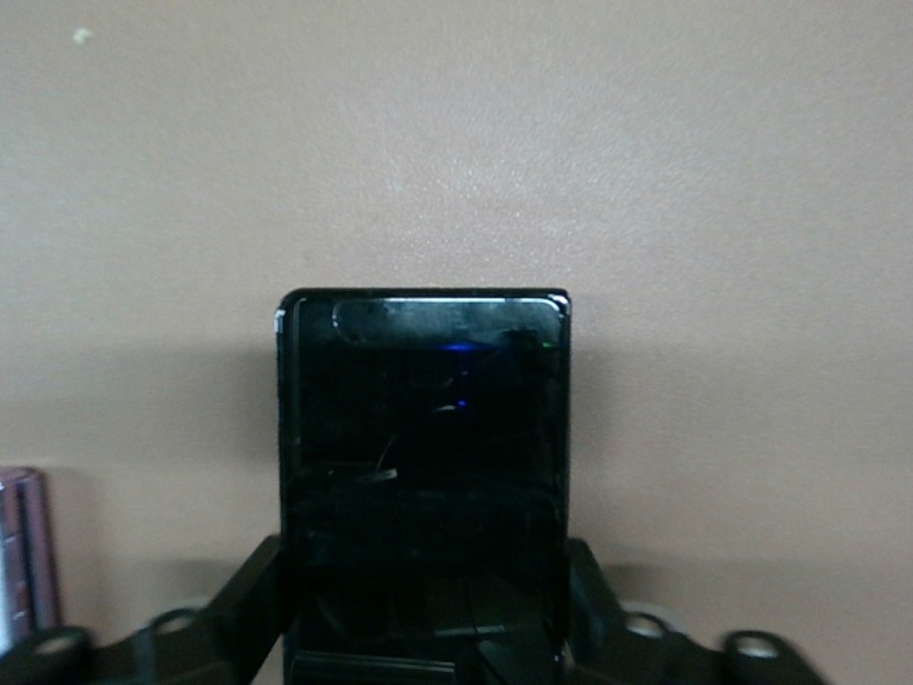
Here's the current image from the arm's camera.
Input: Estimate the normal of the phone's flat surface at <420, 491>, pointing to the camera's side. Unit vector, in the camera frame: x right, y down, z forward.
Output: [-0.04, 0.05, -1.00]
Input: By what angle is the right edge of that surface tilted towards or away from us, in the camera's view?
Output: towards by 6 degrees
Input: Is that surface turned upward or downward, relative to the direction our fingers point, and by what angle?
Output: up by 2 degrees
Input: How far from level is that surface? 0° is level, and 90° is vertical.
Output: 2 degrees
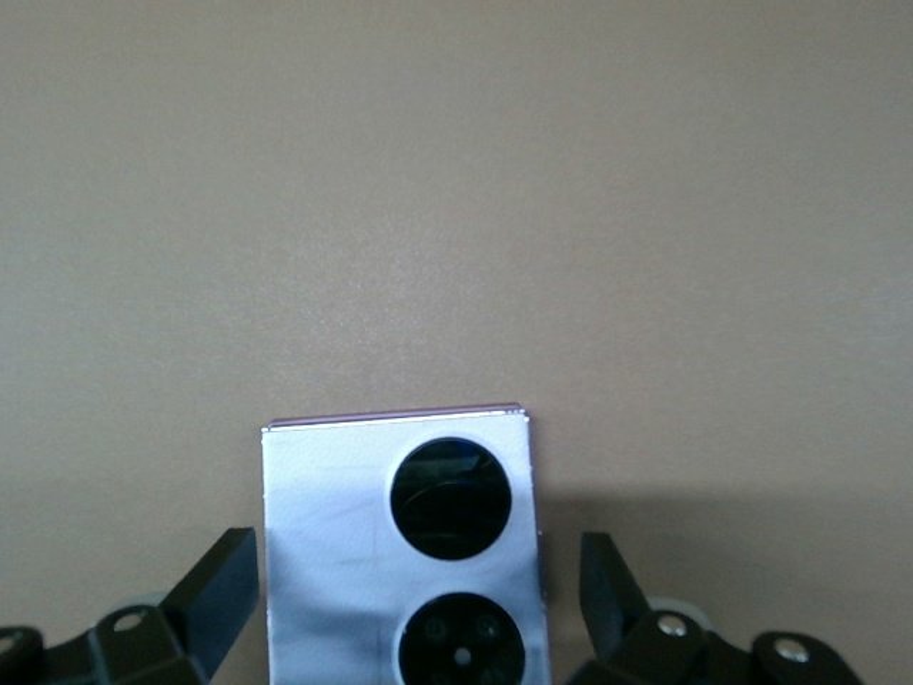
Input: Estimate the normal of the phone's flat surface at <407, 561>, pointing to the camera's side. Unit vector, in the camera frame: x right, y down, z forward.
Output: [-0.06, -0.14, -0.99]
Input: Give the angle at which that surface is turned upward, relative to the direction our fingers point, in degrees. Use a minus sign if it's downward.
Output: 15
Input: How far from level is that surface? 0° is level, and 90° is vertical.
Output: 1 degree
